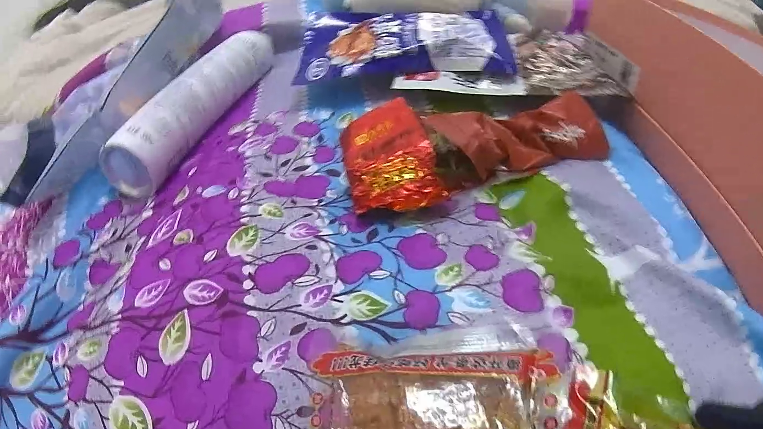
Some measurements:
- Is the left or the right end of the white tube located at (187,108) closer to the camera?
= Left
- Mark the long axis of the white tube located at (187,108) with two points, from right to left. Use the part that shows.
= (269,39) and (116,189)
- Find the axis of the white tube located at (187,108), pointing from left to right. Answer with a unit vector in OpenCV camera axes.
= (0.26, -0.69, 0.67)
